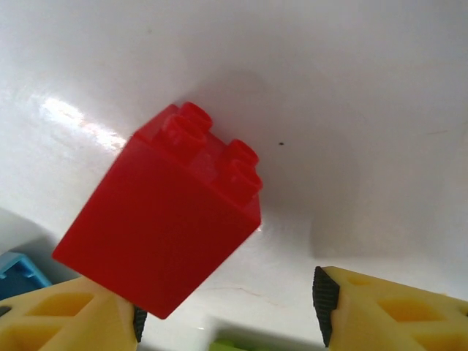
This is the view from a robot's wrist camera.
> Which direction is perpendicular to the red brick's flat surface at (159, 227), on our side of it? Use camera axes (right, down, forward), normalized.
x=0.03, y=0.38, z=-0.93
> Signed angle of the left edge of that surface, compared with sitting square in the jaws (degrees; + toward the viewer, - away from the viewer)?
2
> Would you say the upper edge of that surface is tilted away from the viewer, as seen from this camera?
No.
